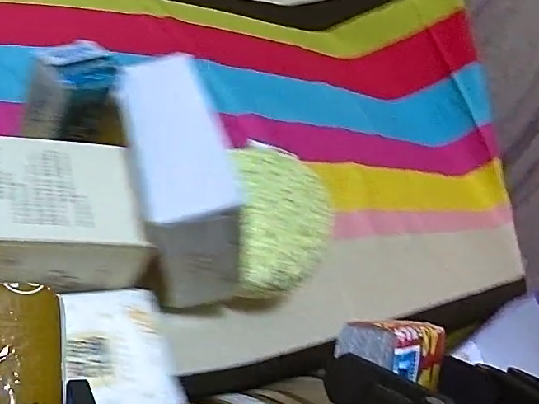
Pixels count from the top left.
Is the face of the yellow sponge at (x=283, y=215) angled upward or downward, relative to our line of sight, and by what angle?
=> 34 degrees up
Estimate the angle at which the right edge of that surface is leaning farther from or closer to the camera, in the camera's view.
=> 7 degrees farther
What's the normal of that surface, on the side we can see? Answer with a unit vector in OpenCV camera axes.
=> (0.07, -0.58, -0.81)
